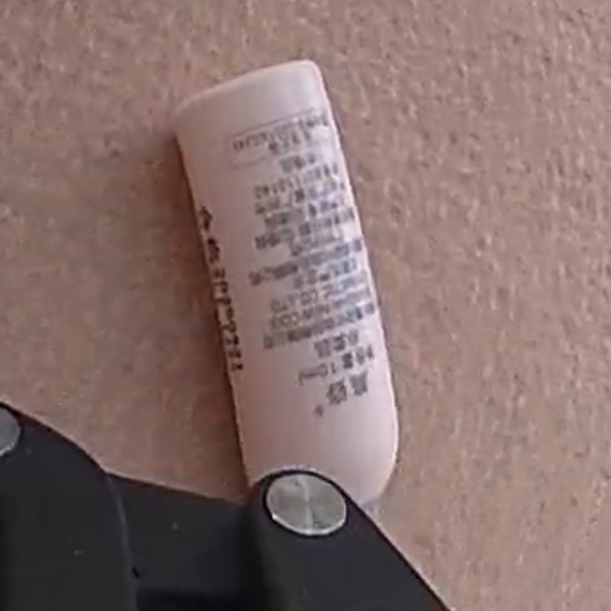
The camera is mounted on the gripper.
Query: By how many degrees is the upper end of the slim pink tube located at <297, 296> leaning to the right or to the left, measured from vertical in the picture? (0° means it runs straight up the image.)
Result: 12 degrees left
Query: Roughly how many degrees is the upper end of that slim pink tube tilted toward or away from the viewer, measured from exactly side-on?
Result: 3 degrees toward
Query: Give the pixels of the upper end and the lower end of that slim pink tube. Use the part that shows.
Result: <241, 76> and <335, 518>
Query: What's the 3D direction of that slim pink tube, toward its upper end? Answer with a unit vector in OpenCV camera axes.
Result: x=-0.26, y=-0.96, z=-0.07
